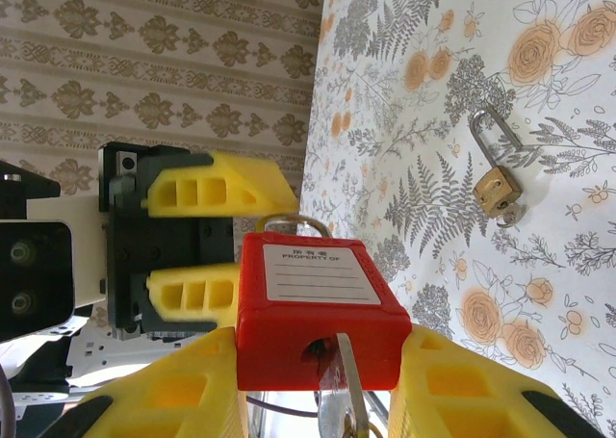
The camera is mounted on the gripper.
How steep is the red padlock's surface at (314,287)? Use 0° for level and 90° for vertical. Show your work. Normal (right, down, forward): (0.10, -0.94, -0.33)
Up: (-0.95, -0.06, -0.32)
Result: 87°
